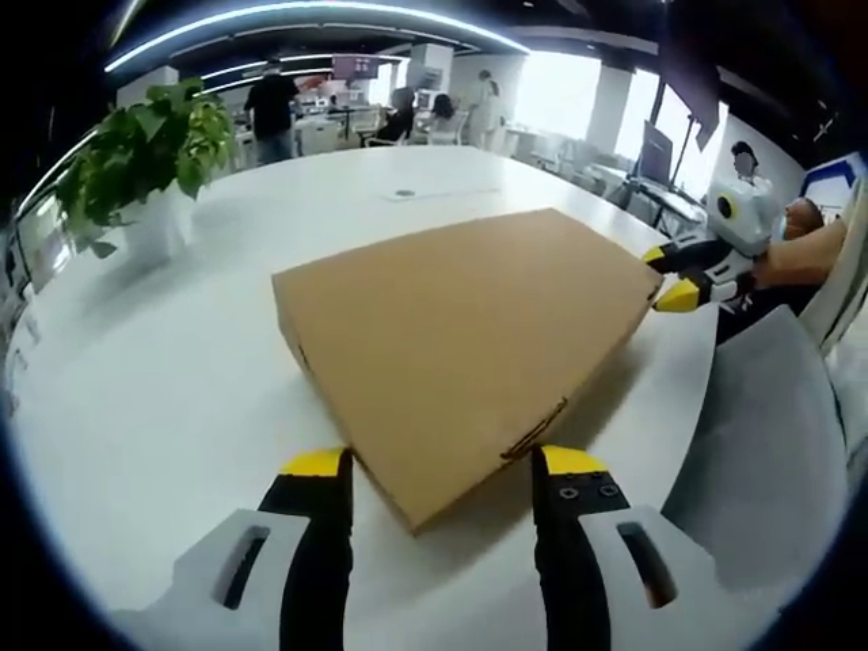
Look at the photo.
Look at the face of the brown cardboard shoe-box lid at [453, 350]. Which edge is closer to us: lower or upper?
lower
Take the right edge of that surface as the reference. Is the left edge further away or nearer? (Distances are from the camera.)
nearer
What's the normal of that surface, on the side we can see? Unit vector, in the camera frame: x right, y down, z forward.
x=0.09, y=-0.70, z=-0.70
